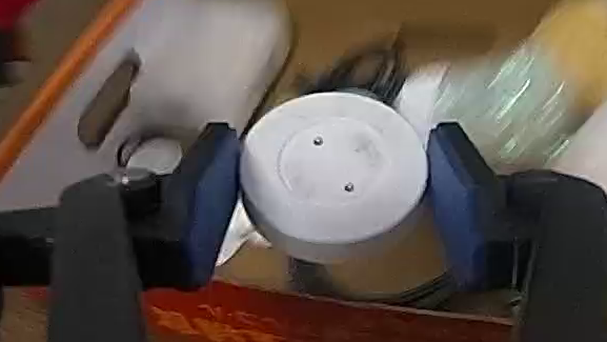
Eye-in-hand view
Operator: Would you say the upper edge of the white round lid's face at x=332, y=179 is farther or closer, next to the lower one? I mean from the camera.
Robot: Farther
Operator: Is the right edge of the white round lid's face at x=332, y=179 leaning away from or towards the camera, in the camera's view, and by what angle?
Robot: Towards the camera by 5°
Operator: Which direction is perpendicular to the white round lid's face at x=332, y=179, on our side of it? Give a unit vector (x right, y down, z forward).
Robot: x=-0.09, y=-0.67, z=-0.74
